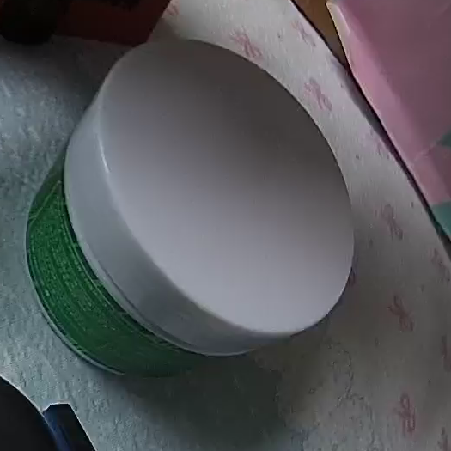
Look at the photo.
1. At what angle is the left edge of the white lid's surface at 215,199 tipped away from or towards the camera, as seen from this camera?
Towards by 36°.
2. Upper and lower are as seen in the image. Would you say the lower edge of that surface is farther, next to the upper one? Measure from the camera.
No.
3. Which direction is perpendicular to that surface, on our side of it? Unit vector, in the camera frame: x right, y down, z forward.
(0.56, -0.36, -0.75)
